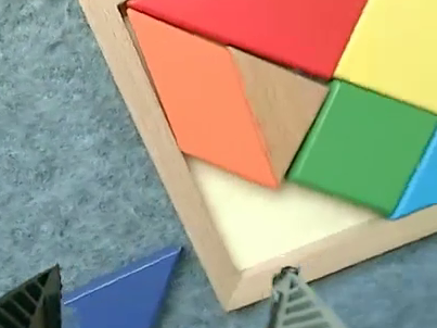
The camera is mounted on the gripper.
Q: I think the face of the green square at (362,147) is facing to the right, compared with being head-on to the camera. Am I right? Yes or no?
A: Yes.
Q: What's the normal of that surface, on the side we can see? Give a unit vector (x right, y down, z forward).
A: [0.18, 0.15, -0.97]
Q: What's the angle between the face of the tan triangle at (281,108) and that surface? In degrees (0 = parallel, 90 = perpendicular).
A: 1 degree.
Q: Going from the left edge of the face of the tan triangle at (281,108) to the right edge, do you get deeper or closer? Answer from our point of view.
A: Deeper.
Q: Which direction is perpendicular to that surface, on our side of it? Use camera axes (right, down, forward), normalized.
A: [0.16, 0.16, -0.97]
